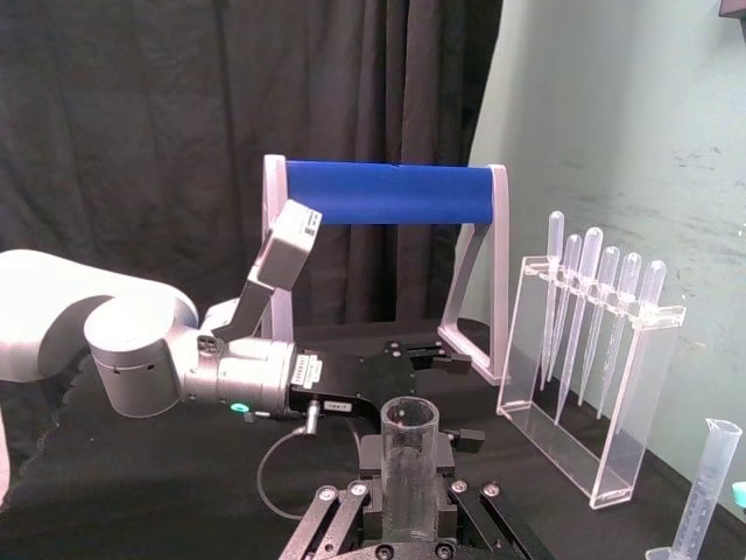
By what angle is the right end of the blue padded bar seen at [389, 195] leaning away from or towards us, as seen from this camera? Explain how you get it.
Ends: right [493, 200]; left [286, 190]
Axis, left to right (right, down, forward): [0.94, -0.02, 0.33]
Result: away from us by 22°
